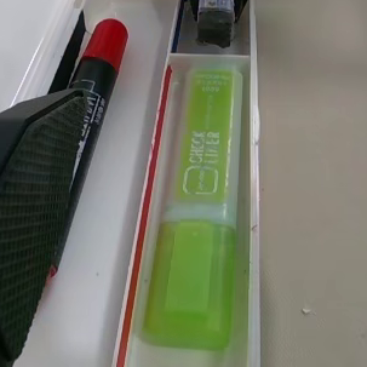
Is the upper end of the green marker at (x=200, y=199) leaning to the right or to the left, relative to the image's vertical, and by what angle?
right by 7 deg

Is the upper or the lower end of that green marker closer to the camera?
lower

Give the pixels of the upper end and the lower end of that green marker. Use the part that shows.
(x=215, y=67) and (x=183, y=347)

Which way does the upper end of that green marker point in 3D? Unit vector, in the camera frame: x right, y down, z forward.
x=0.12, y=-0.86, z=0.50

